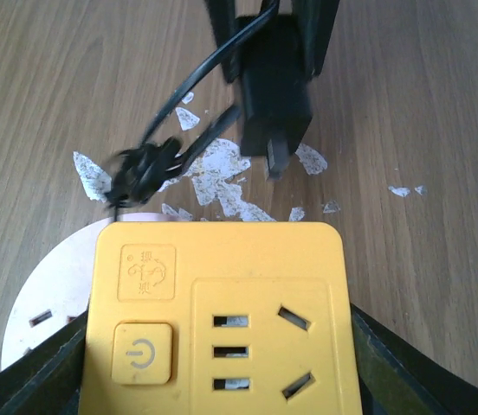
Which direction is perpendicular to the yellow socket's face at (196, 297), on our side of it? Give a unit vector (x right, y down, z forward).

x=0.08, y=-0.32, z=-0.94

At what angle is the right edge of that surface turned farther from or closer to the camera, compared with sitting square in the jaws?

2 deg farther

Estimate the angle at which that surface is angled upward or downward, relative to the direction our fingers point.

45 deg up

